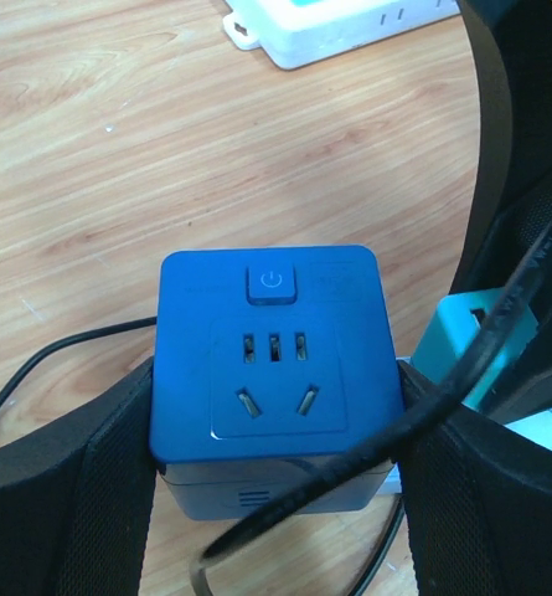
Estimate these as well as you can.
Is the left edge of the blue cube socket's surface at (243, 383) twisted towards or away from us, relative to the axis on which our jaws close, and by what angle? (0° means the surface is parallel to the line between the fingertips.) towards us by 1°
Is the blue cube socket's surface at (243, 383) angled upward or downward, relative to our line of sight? upward
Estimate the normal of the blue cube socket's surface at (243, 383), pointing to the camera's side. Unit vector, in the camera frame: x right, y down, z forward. x=0.01, y=-0.56, z=-0.83
